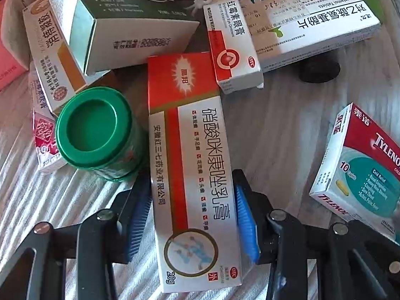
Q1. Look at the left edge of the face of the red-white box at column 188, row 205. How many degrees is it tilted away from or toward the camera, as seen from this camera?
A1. Toward by 1°

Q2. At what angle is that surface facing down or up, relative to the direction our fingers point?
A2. Up by 39°

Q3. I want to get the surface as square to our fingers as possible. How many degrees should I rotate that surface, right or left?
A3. 0°

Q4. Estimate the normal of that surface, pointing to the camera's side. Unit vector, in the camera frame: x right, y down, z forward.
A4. [0.06, -0.26, -0.96]

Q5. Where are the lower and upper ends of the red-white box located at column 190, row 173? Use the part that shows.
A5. column 201, row 291 and column 180, row 53

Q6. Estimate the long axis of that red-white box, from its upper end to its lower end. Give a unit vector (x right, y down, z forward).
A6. [0.10, 0.97, -0.23]

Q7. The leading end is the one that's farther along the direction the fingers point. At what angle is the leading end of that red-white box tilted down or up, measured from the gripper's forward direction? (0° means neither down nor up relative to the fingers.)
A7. Up by 53°

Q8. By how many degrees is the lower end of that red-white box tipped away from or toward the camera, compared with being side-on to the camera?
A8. Toward by 10°

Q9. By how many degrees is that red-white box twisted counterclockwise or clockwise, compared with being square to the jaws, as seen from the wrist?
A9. Counterclockwise by 6°

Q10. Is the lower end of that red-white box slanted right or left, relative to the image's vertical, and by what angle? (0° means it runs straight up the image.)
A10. Right by 5°

